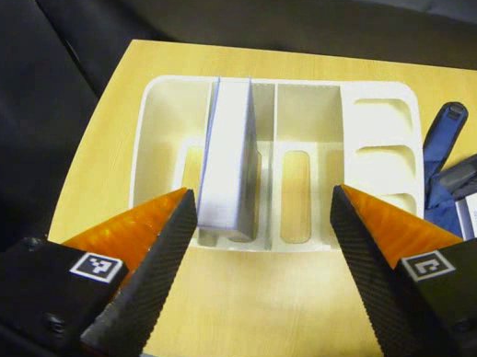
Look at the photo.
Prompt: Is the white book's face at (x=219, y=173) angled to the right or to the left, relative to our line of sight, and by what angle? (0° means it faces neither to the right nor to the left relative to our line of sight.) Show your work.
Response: Normal (right, down, forward): (-0.02, -0.25, -0.97)
Result: 5 deg to the left

